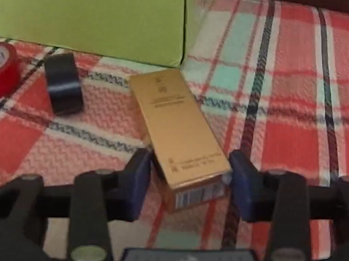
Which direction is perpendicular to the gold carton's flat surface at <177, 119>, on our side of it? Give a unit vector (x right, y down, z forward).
x=-0.01, y=-0.68, z=-0.73
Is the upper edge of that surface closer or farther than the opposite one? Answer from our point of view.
Farther
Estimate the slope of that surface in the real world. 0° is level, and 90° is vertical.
2°
